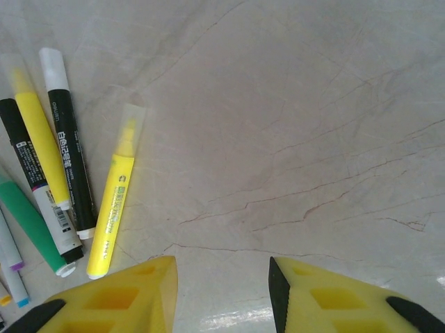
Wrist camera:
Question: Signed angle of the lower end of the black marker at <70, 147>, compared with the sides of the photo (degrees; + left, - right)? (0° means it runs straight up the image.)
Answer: -11

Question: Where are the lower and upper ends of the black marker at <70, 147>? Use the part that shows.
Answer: <88, 238> and <50, 48>

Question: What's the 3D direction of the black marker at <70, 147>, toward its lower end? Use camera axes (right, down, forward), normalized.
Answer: [0.20, 0.98, 0.00]

